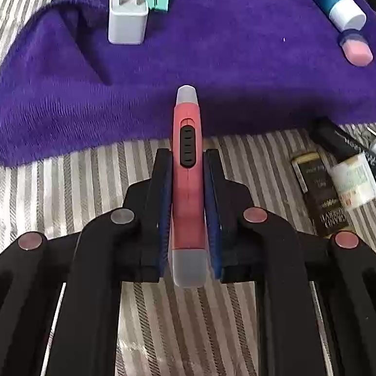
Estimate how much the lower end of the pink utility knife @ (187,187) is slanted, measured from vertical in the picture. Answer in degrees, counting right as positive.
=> 1
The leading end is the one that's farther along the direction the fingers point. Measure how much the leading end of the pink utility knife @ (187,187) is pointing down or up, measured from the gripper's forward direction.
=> 41 degrees up
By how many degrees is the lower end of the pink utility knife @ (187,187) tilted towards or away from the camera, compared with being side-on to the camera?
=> 15 degrees towards the camera
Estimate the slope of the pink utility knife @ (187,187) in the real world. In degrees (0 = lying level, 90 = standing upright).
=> 5 degrees
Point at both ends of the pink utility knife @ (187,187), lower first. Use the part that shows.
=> (189,287) and (186,85)
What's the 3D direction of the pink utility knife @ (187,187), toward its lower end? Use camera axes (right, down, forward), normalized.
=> (0.02, 0.97, -0.23)
